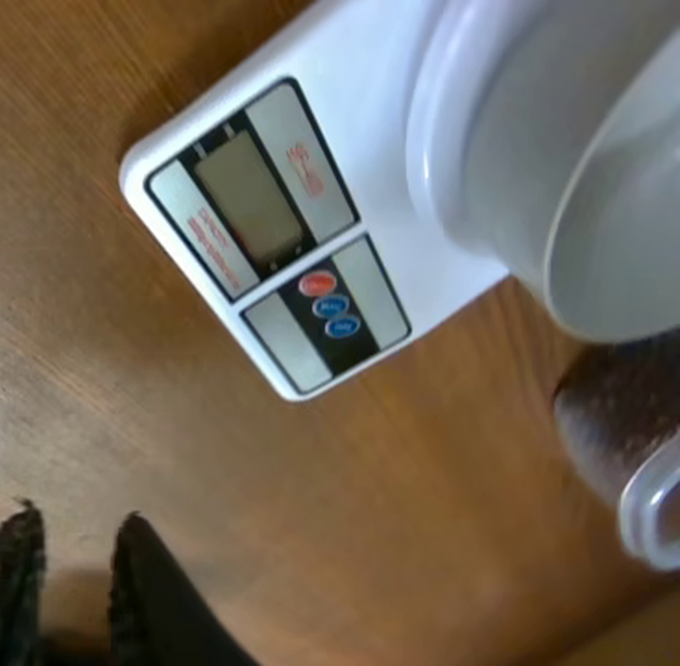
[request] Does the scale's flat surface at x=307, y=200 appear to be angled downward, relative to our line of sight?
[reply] yes
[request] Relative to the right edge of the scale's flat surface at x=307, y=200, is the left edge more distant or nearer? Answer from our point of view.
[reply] nearer
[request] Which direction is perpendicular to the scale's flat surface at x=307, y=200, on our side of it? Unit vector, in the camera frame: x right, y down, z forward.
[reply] [0.45, 0.62, -0.64]
